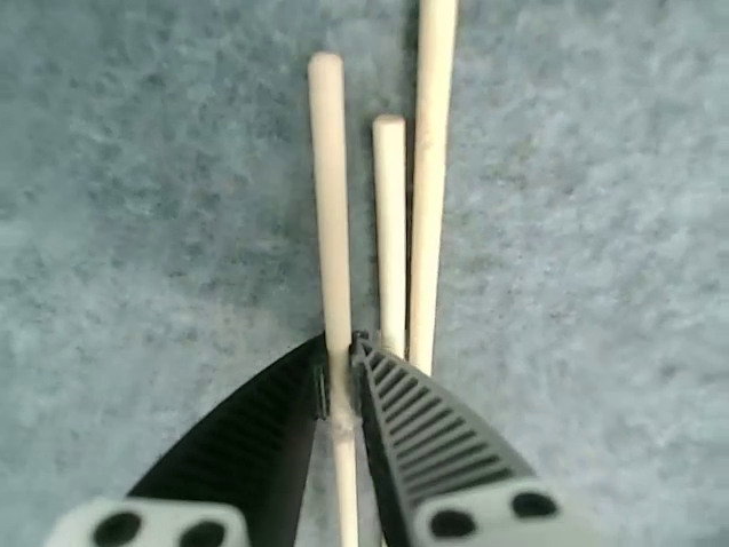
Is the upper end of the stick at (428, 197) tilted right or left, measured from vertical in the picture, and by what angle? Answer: 2 deg right
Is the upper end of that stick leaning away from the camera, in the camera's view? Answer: no
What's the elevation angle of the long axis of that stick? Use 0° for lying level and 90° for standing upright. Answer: 0 deg
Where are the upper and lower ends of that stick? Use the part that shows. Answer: (437, 0) and (421, 374)
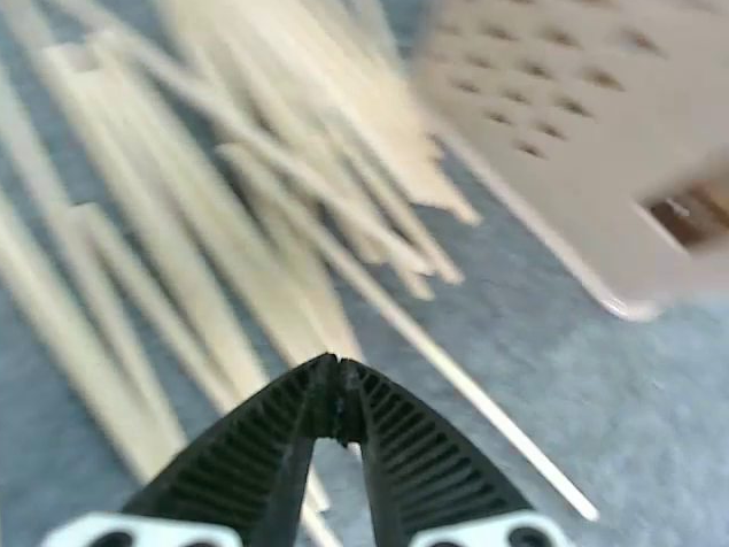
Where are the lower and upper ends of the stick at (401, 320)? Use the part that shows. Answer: (596, 518) and (224, 142)
